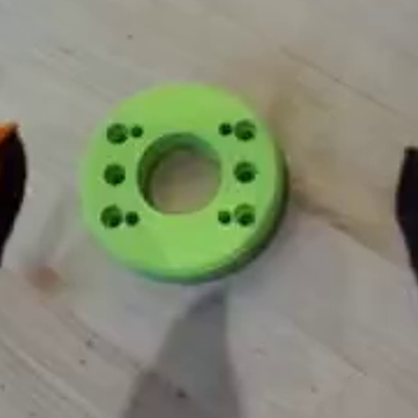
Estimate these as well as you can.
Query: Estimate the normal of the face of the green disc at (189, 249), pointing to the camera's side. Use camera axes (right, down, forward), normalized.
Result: (-0.13, -0.29, -0.95)
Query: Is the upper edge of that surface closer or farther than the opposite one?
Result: Farther.
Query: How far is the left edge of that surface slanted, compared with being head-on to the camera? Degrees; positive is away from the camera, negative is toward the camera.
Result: 9
